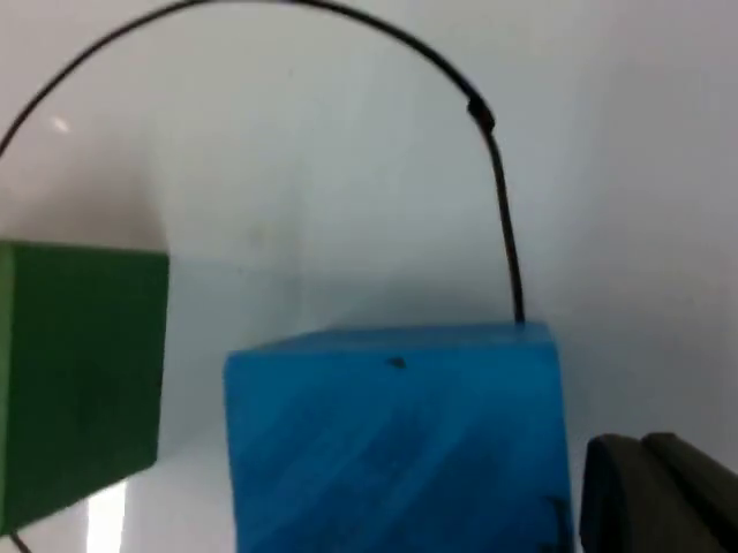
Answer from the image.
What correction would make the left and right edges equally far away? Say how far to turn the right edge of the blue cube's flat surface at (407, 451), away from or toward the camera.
turn it away from the camera by 7°
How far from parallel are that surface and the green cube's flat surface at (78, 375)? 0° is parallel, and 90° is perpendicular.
88°
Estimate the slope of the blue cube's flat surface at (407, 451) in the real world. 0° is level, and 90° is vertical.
2°
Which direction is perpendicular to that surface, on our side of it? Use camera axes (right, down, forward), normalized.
(-0.17, -0.06, -0.98)
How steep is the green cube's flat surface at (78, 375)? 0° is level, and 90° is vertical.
90°
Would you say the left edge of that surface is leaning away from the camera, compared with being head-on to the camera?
no
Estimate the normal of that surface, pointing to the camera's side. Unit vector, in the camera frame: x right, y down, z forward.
(0.98, 0.05, -0.20)
